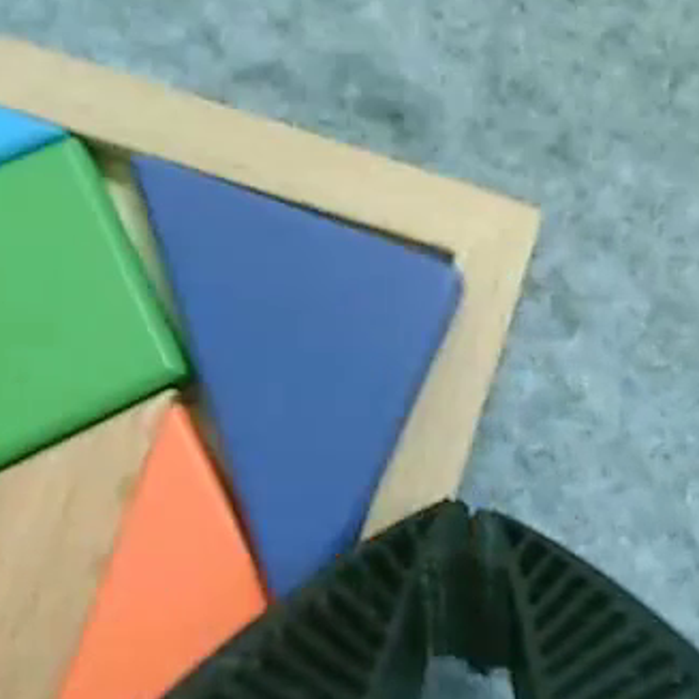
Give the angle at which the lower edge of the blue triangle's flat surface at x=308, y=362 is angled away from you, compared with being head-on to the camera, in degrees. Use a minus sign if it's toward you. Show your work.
Normal (right, down, forward): x=-0.08, y=-0.22, z=-0.97
Result: -12
